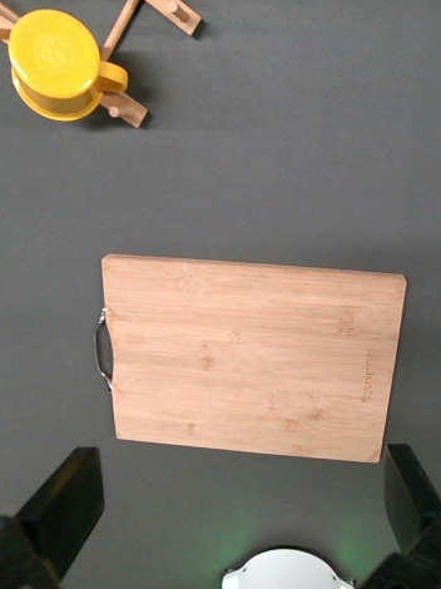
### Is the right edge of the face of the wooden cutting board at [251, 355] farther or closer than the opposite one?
closer

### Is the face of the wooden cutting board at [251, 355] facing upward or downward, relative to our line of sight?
down

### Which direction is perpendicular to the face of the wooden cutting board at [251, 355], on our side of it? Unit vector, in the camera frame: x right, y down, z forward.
(-0.19, 0.34, -0.92)

